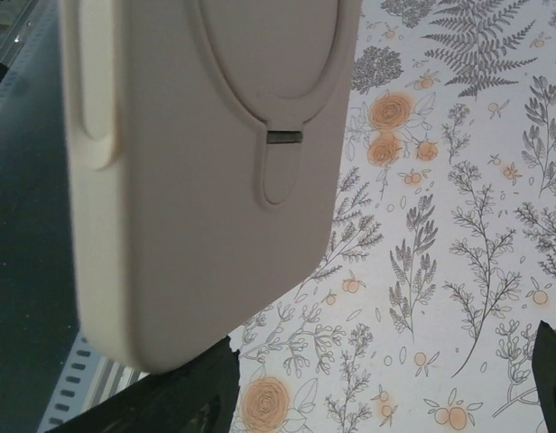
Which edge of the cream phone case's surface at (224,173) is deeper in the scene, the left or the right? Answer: Right.
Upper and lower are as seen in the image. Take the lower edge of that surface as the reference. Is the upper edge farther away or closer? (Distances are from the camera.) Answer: Closer.
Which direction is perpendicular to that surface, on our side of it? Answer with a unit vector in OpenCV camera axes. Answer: x=0.82, y=0.24, z=-0.53
